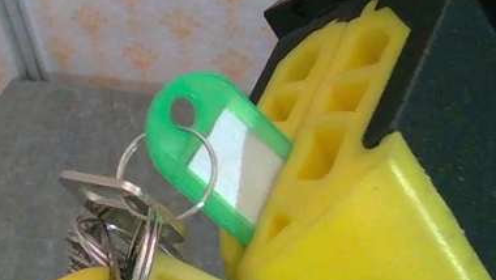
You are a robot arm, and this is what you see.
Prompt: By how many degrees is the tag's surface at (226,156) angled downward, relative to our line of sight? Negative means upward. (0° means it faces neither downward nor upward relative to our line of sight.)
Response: 5

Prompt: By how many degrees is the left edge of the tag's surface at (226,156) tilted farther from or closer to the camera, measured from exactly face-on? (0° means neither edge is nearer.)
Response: closer by 34 degrees

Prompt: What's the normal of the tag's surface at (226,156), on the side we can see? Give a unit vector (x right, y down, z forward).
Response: x=0.59, y=0.04, z=-0.80

